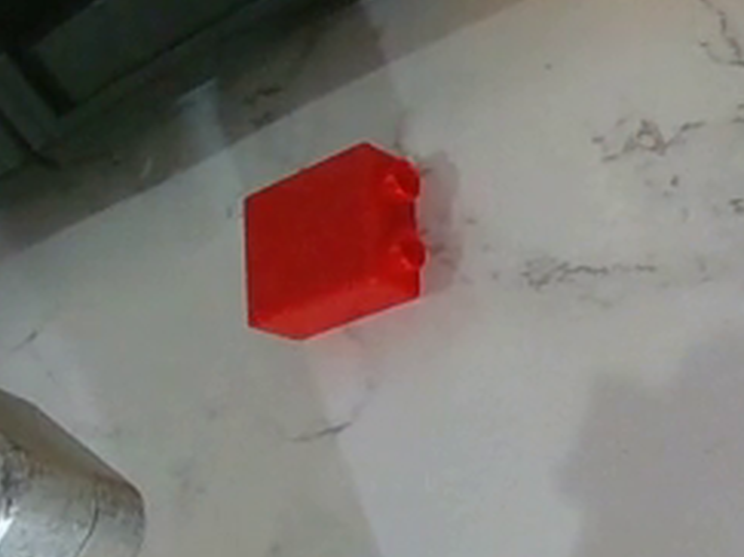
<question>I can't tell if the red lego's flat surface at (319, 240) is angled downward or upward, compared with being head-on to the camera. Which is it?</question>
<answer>Up</answer>
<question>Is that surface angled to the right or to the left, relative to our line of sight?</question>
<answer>Left</answer>
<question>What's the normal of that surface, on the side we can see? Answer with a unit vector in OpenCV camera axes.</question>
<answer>x=-0.67, y=-0.23, z=-0.71</answer>
